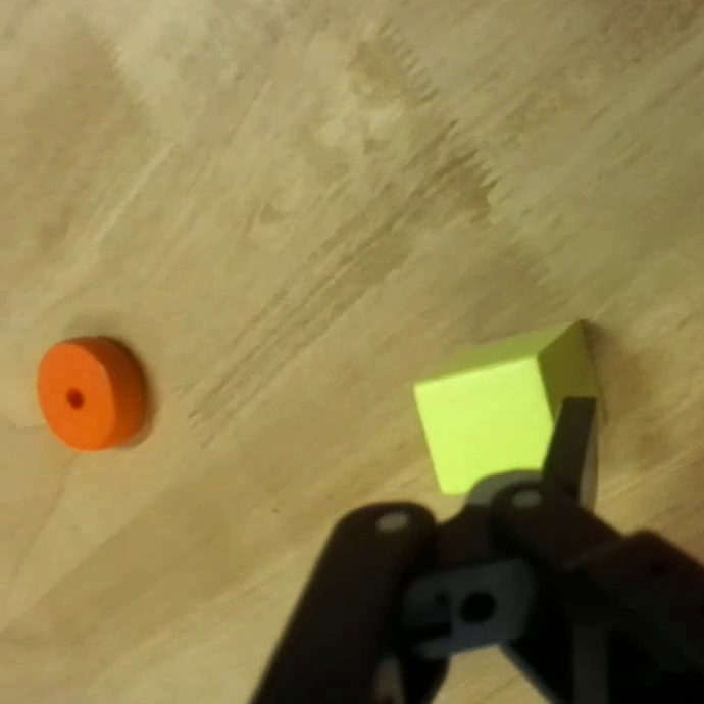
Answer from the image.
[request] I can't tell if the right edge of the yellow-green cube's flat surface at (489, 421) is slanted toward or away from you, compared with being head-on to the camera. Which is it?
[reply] toward
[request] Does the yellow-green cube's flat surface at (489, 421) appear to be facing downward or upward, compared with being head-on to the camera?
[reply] down
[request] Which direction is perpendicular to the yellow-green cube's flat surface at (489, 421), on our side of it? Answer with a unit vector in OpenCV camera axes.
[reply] (-0.64, 0.15, -0.75)
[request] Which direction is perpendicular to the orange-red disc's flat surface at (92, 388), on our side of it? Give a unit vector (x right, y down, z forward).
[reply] (-0.64, 0.14, -0.76)
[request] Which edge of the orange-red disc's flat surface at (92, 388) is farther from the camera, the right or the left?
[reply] left
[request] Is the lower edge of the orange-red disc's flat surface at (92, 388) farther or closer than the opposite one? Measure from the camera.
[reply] farther
